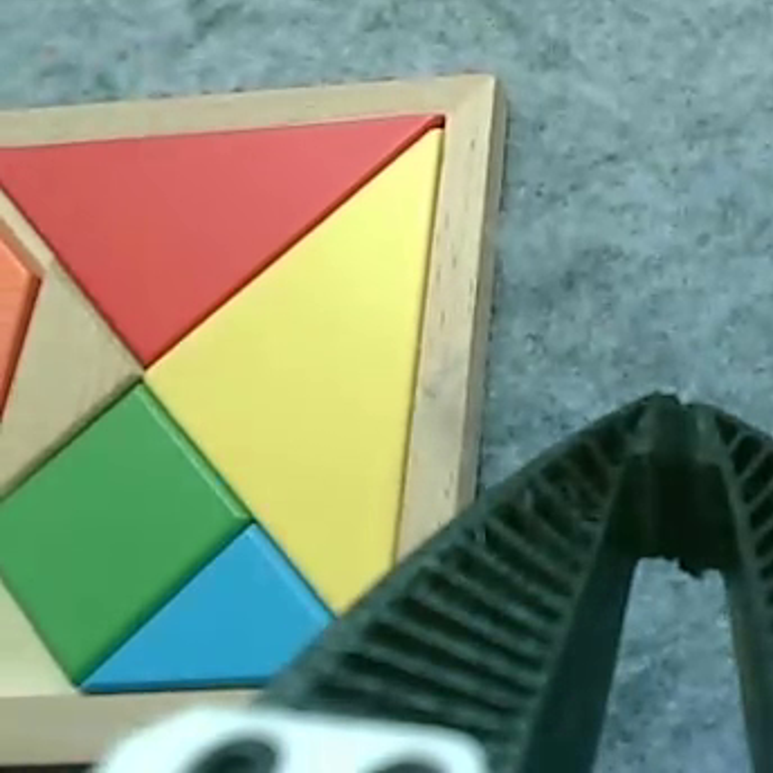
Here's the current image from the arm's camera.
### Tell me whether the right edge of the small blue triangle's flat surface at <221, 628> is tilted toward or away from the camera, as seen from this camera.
Toward.

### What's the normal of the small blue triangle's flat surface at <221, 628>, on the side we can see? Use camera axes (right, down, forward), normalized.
(-0.39, -0.29, -0.88)

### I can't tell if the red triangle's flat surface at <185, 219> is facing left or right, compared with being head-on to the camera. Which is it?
Left.

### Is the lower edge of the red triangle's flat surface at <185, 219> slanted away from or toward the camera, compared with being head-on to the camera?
Toward.

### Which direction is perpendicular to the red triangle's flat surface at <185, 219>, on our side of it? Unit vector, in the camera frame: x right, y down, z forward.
(-0.39, -0.32, -0.86)

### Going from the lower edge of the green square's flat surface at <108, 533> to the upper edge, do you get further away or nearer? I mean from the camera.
Further away.

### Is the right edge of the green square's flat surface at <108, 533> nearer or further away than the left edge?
Nearer.

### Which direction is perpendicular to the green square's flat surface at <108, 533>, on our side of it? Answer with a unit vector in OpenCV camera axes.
(-0.37, -0.28, -0.88)

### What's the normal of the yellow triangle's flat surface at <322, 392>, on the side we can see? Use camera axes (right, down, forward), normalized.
(-0.37, -0.30, -0.88)

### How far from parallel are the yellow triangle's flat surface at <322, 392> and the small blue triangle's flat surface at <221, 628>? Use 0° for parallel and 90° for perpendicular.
1 deg.

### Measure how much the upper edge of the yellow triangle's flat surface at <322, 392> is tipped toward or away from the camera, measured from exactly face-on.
19 deg away.

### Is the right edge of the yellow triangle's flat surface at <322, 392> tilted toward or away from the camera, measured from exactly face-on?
Toward.

